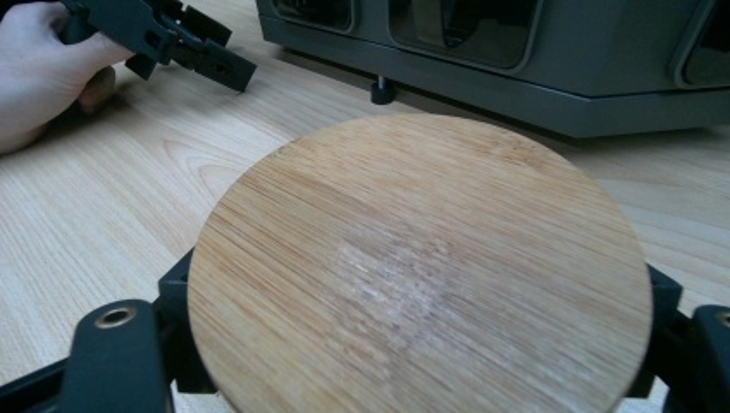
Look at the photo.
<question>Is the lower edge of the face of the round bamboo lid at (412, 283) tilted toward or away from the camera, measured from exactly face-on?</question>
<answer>toward</answer>
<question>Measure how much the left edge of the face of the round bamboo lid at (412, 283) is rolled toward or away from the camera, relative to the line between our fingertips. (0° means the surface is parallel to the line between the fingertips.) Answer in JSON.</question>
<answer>{"direction": "away", "degrees": 4}</answer>
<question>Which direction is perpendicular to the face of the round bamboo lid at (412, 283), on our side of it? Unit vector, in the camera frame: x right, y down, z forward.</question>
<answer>[-0.06, -0.71, -0.70]</answer>
